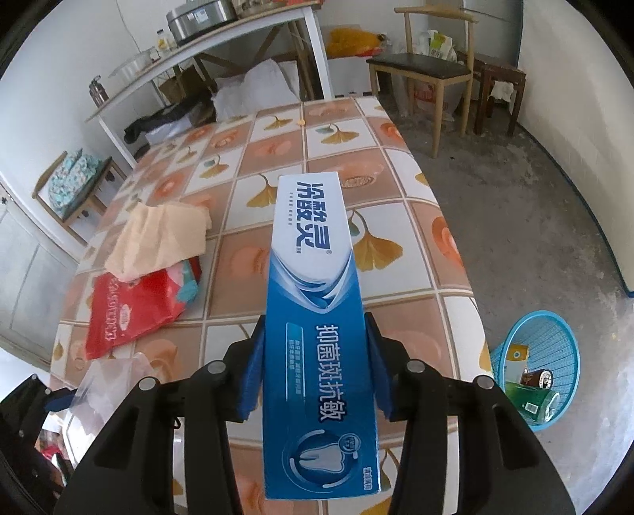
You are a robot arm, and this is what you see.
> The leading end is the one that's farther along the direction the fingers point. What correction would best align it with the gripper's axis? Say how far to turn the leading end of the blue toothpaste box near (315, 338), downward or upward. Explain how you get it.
Ends: upper (312, 172); lower (319, 500)
Axis, lower to upper (right, down, forward): x=-0.03, y=-0.82, z=0.58
Fingers: x=-0.01, y=-0.24, z=0.97
Result: Turn it 41° down
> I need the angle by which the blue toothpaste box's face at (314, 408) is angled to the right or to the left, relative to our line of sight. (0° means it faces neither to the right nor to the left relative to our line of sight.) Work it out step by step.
Normal (right, down, forward): x=-0.05, y=-0.62, z=-0.78
Result: 3° left
